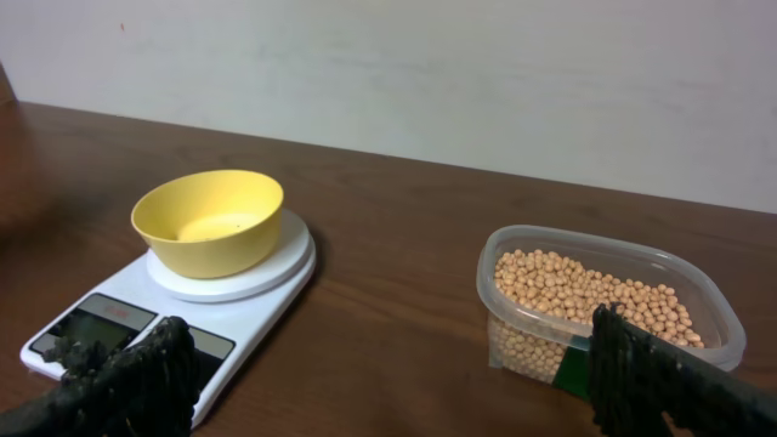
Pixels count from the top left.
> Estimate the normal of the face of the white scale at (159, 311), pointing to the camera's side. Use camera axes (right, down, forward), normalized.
[0.00, -0.80, -0.60]
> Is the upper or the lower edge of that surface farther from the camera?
upper
